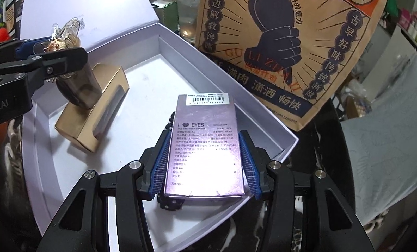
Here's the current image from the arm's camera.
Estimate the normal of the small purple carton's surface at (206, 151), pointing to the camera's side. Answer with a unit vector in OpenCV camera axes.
x=0.00, y=-0.53, z=-0.85
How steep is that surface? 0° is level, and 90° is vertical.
8 degrees
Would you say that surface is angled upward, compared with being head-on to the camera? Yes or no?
Yes
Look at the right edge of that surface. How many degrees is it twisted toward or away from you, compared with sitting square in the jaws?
1 degree toward me
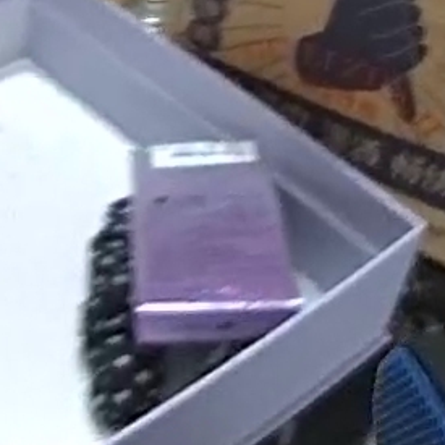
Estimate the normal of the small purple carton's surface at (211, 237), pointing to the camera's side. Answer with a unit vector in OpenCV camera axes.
x=0.03, y=-0.77, z=-0.63
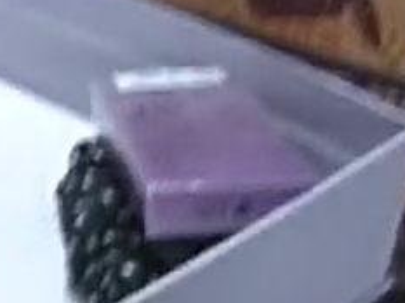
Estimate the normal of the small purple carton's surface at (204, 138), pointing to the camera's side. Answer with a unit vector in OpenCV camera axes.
x=0.02, y=-0.91, z=-0.42
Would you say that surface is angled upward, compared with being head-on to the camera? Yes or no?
Yes
